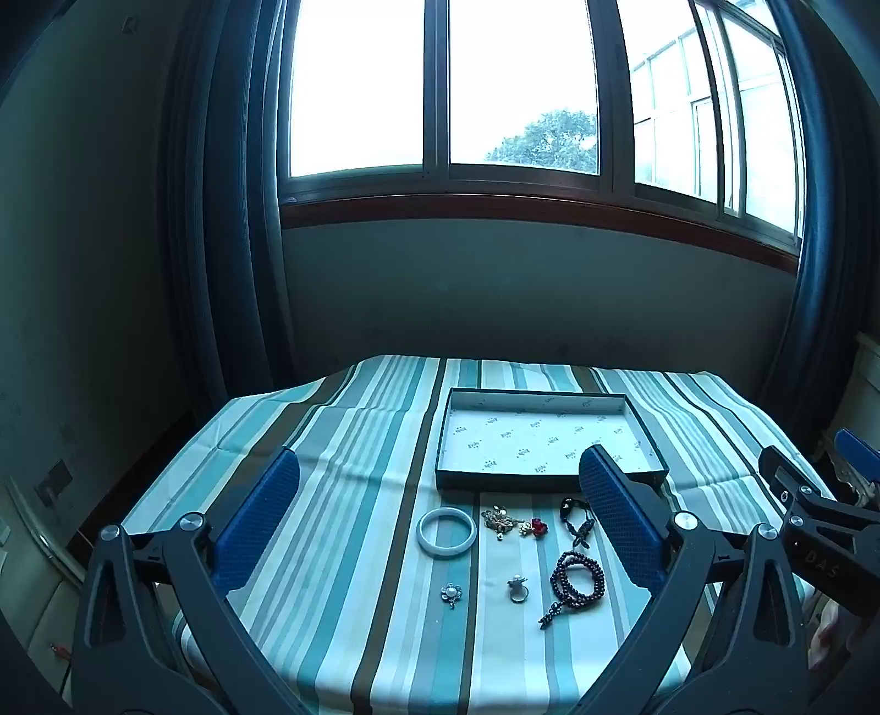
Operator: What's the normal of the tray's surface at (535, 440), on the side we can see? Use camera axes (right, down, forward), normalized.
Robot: (0.00, -0.90, -0.43)
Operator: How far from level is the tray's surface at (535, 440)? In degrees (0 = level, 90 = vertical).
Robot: 0 degrees
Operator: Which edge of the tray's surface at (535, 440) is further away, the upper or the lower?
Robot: upper
